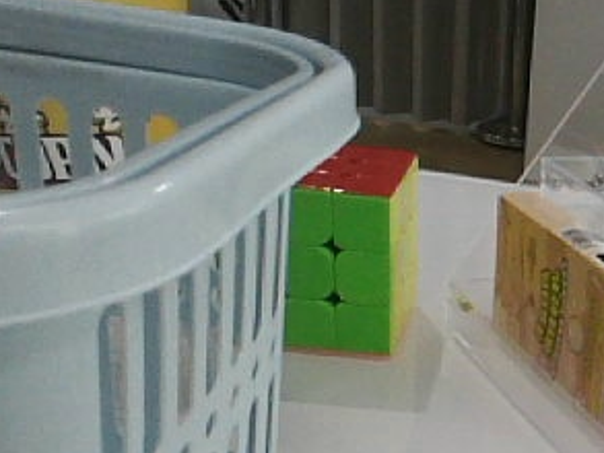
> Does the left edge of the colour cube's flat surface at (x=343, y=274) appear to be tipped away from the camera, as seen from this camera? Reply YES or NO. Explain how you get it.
Normal (right, down, forward): x=-0.23, y=0.35, z=-0.91
Result: YES
